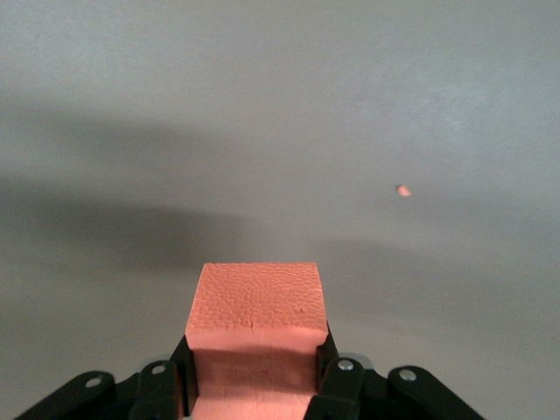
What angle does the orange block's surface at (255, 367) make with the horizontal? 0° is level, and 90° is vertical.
3°
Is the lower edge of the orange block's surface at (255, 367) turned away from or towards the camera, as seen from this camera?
Away
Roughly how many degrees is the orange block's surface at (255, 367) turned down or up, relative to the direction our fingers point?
Down by 6°
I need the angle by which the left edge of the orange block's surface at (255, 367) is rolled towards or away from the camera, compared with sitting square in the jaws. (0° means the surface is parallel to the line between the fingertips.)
Away by 1°
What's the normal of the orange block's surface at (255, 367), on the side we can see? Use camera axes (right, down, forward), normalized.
[-0.01, 0.21, -0.98]
